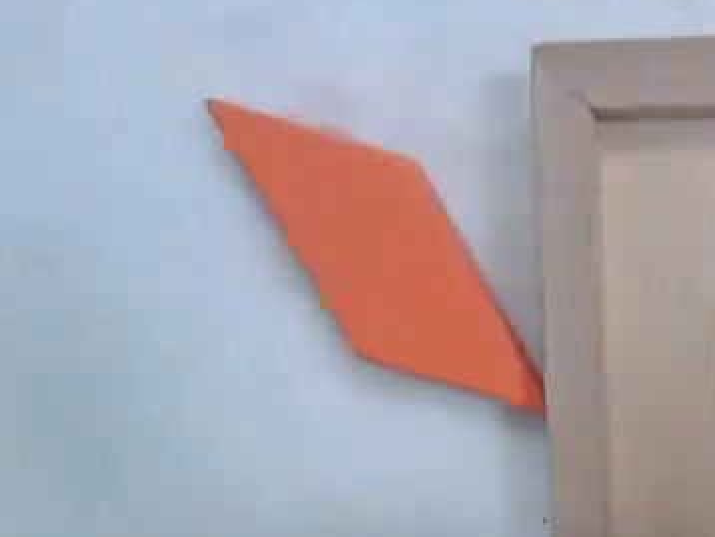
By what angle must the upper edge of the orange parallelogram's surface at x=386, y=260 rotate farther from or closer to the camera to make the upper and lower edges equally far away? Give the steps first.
Normal (right, down, forward): (-0.36, 0.00, -0.93)
Result: Turn it 1 deg closer to the camera

